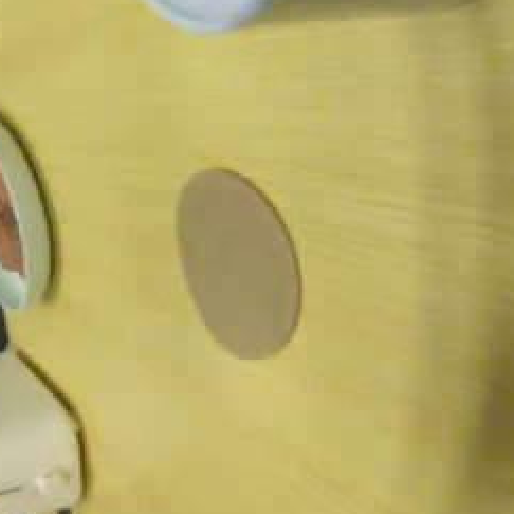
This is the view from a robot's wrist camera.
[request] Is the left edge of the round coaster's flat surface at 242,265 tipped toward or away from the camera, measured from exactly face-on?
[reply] Away.
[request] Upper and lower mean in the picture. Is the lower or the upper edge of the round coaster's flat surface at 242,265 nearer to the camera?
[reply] Upper.
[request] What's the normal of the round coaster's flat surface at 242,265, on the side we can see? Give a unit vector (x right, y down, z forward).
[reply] [-0.81, 0.23, -0.54]
